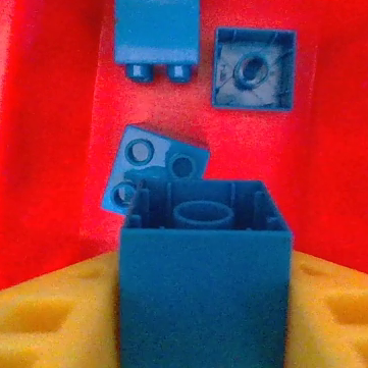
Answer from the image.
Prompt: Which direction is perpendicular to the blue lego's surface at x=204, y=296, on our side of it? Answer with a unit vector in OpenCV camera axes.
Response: (0.00, 0.27, -0.96)

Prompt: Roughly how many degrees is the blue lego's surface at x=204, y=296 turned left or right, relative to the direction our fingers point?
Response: Right by 2°.

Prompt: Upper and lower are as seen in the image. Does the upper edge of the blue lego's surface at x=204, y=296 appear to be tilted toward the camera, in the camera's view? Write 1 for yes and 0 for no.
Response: 1

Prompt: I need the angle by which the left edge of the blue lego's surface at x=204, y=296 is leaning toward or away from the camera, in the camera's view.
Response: Toward by 3°.

